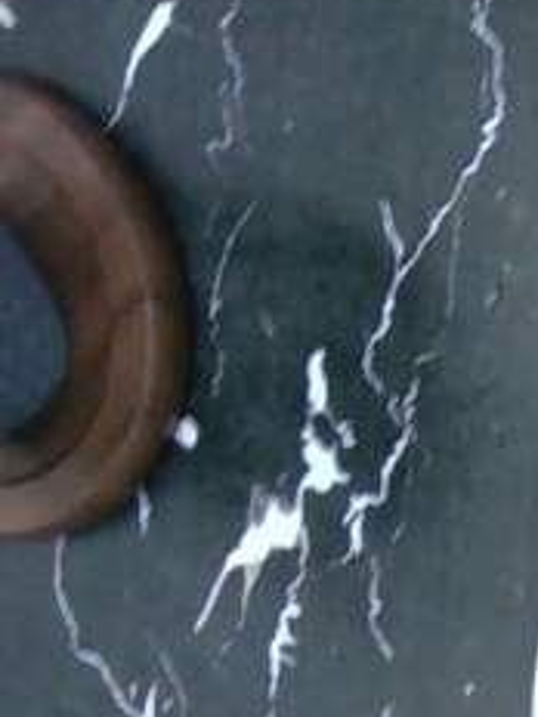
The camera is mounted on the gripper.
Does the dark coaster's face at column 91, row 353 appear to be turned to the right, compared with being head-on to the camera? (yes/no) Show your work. Normal (right, down, forward): x=-0.74, y=-0.02, z=-0.67
Result: no
